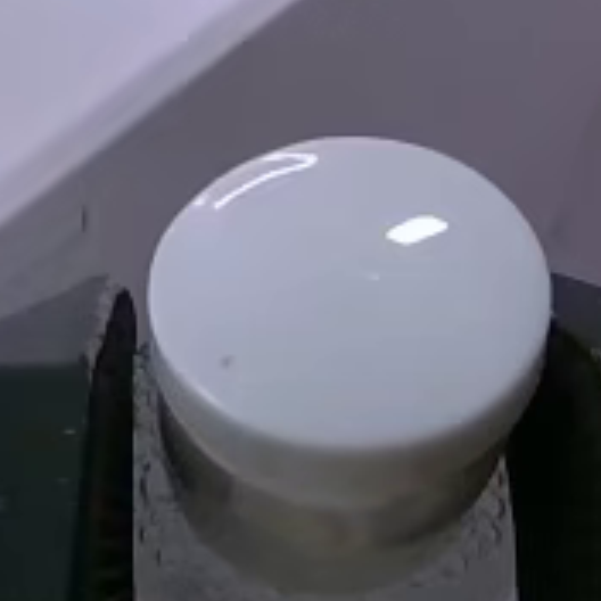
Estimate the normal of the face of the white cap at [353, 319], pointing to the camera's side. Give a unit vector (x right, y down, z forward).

x=0.05, y=-0.63, z=-0.78

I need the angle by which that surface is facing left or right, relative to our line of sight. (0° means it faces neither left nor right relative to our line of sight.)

6 degrees right

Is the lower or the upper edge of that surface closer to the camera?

lower

